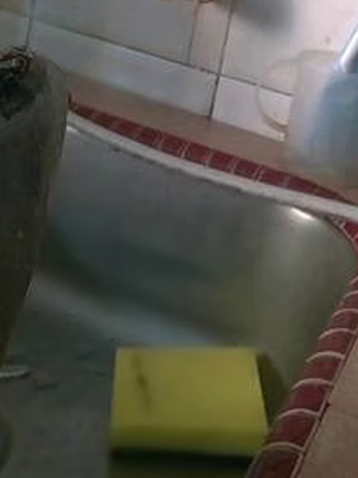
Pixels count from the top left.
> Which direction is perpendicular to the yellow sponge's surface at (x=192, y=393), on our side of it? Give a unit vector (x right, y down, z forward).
[0.08, -0.81, -0.59]
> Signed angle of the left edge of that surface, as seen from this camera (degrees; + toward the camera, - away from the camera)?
6
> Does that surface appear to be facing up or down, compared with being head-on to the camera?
up
